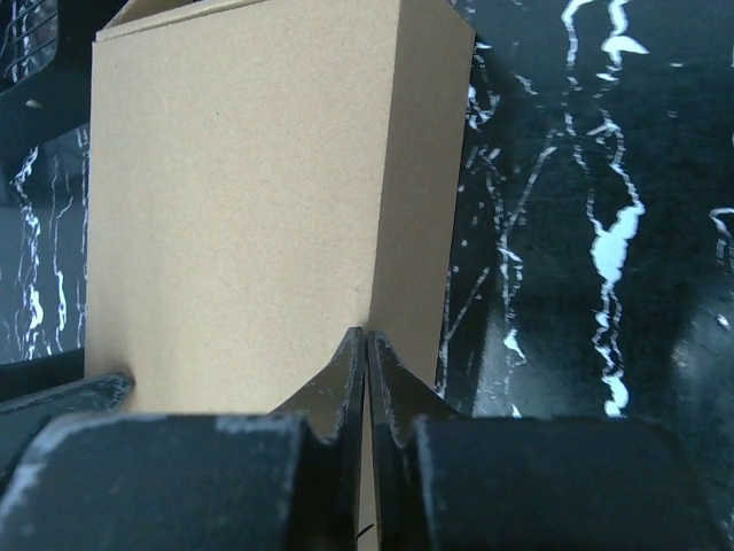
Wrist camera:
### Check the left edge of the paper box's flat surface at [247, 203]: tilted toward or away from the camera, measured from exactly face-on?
Away from the camera

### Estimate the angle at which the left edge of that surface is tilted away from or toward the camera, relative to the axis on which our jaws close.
Away from the camera by 32 deg

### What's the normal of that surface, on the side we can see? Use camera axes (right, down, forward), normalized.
x=-0.54, y=0.04, z=-0.84

